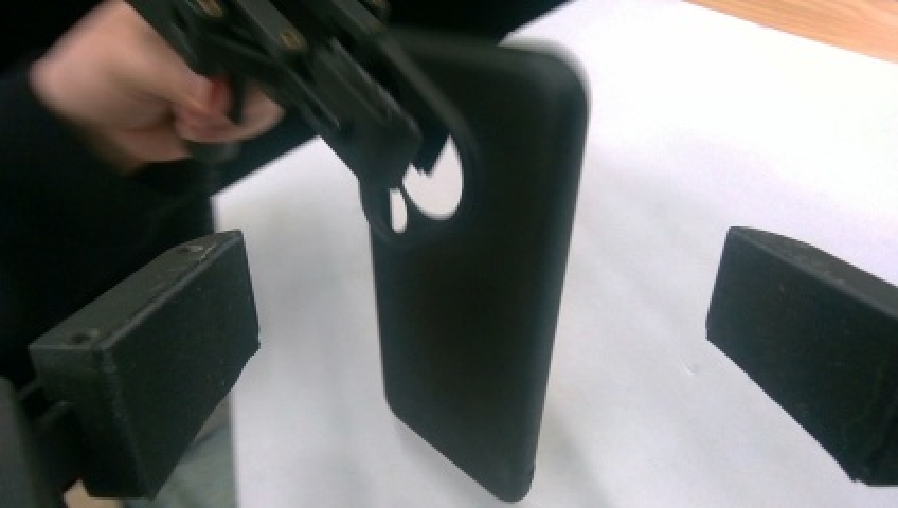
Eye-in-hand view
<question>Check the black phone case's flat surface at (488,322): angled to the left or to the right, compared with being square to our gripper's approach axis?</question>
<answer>To the left.</answer>
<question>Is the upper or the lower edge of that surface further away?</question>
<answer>The lower edge.</answer>
